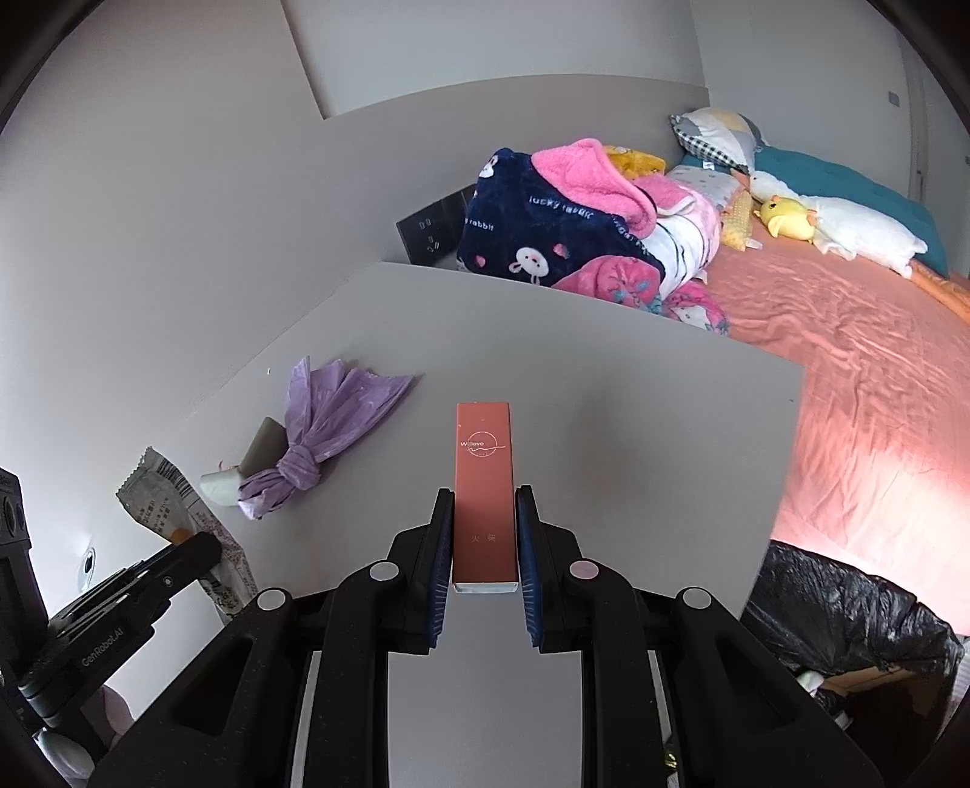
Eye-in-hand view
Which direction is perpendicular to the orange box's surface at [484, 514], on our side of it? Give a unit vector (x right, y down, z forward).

[-0.06, -0.66, -0.75]

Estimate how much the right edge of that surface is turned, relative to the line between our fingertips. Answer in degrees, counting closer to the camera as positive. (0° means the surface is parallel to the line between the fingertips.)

3

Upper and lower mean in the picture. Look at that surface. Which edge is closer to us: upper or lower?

the lower edge

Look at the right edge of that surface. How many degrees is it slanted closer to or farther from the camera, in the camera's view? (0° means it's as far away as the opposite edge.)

4° closer to the camera

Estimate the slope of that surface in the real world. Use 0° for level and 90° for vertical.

11°

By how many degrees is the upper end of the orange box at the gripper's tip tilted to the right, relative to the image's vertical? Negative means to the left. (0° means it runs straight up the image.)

1

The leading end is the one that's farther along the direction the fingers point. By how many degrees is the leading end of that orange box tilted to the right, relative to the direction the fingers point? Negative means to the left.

1

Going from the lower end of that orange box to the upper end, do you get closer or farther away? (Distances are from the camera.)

farther away

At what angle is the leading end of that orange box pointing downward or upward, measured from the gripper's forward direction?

36° upward

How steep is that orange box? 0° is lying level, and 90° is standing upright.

3°

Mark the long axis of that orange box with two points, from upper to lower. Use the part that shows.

[486, 402] and [482, 593]

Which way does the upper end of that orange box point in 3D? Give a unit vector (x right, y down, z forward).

[0.02, -0.75, 0.66]

